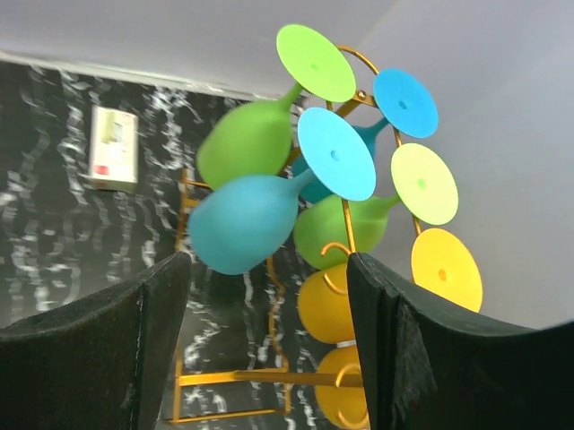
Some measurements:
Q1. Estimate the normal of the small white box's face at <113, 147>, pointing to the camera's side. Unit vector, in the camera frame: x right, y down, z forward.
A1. x=0.47, y=-0.33, z=-0.82

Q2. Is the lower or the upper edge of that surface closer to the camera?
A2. Lower

